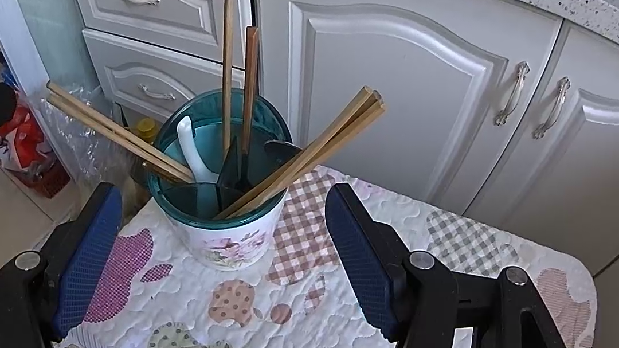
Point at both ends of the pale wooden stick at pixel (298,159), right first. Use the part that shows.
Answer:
(375,93) and (217,221)
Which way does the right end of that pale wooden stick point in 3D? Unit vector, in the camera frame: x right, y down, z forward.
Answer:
[0.56, -0.40, -0.73]
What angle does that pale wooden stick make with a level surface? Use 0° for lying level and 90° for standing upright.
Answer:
59°
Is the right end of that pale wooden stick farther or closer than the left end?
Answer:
closer
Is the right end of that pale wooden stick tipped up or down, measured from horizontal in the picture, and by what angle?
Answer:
39° up
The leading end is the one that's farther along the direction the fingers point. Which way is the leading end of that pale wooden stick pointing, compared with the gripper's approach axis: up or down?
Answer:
down
